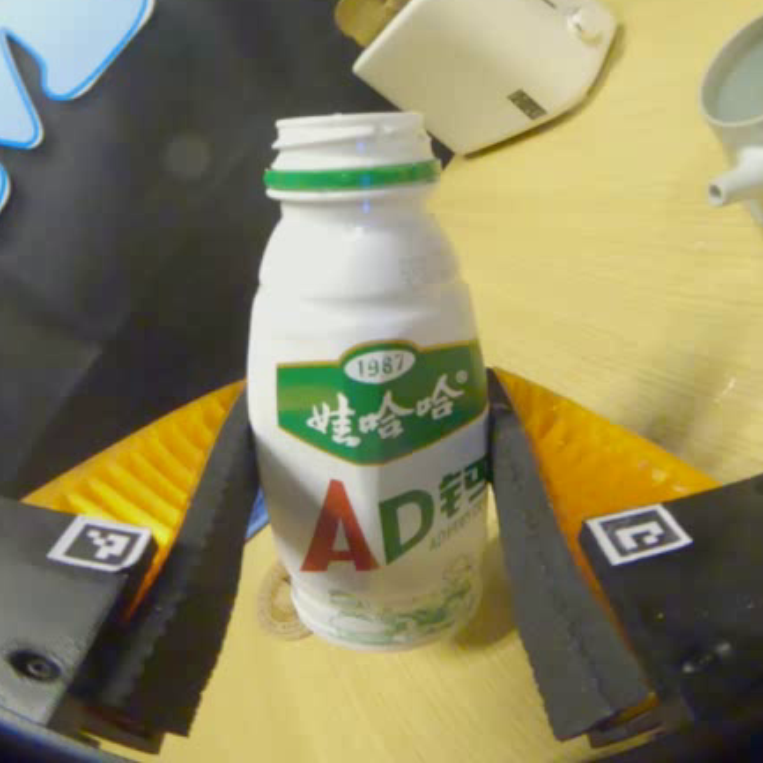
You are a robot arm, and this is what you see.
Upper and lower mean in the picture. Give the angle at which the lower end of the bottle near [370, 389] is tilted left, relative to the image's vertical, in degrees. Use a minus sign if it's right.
-3
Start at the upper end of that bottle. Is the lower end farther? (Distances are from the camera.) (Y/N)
Y
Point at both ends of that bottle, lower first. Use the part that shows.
[385, 649] and [356, 114]
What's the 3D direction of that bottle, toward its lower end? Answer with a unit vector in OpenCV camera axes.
x=0.04, y=0.95, z=0.31
